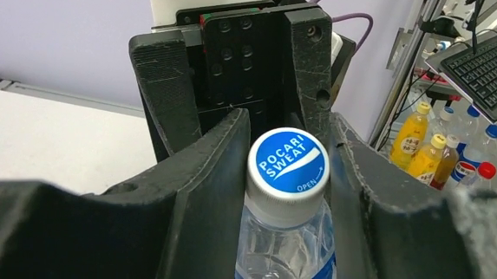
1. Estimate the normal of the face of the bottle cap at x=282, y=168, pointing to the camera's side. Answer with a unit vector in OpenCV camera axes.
(-0.01, -0.51, -0.86)
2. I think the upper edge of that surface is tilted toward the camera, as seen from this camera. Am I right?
nope
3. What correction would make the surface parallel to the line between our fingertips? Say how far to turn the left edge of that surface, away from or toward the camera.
turn it 6 degrees away from the camera
